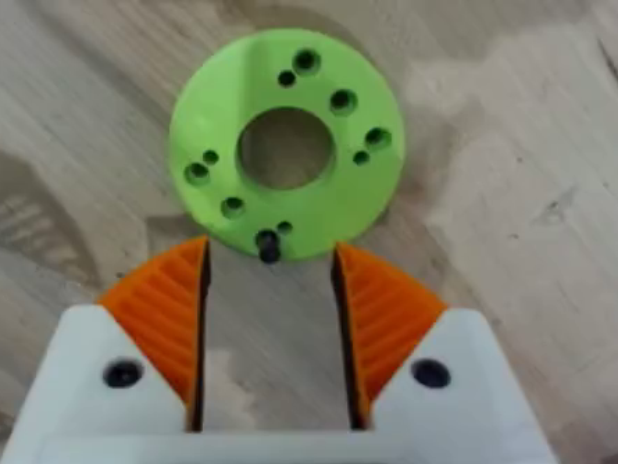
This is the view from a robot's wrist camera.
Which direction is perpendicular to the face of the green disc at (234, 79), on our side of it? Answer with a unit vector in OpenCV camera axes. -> [0.05, 0.41, -0.91]
